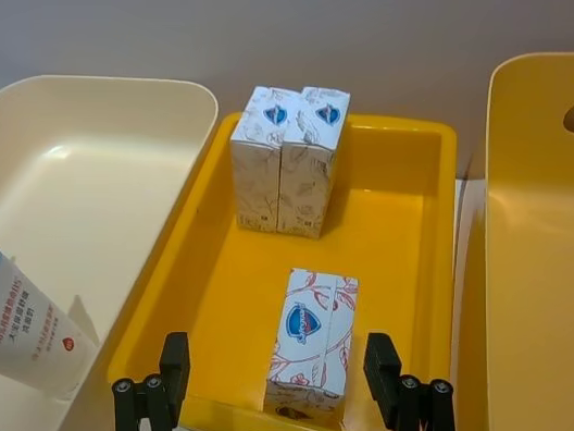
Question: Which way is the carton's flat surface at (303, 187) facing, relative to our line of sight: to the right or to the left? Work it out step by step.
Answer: Normal (right, down, forward): x=-0.22, y=0.75, z=-0.62
Result: to the left

